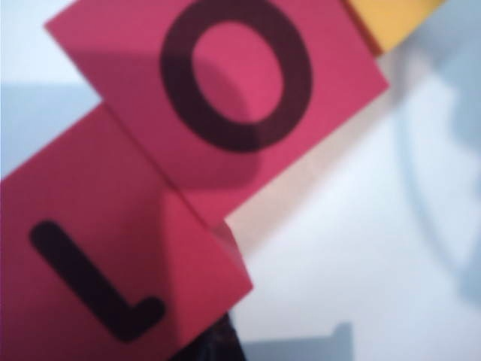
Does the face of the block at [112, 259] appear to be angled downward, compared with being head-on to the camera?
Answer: Yes.
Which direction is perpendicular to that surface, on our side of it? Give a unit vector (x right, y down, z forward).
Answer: [0.13, 0.12, -0.98]
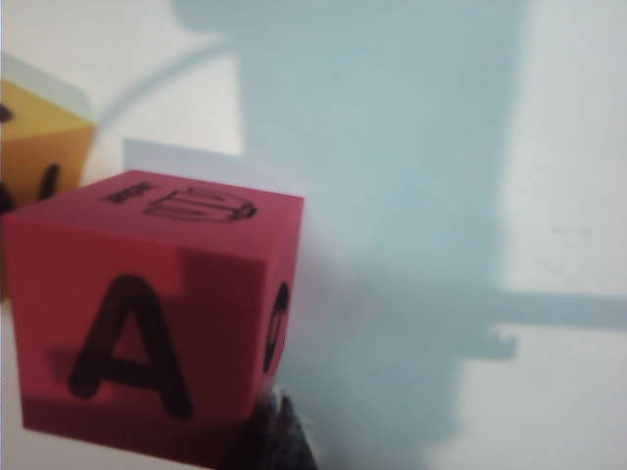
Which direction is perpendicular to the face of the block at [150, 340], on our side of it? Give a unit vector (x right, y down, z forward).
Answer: [-0.07, 0.28, -0.96]
